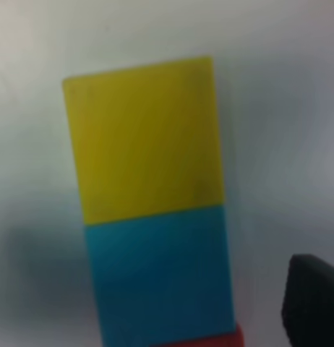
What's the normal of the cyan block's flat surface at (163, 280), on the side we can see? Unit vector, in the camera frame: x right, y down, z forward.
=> [0.20, 0.19, -0.96]
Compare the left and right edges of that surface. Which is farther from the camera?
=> right
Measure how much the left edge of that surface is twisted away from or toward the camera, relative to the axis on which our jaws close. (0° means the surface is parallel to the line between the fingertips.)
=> toward by 3 degrees
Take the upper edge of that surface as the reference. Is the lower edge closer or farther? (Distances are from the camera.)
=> farther
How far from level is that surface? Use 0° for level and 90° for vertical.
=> 3 degrees
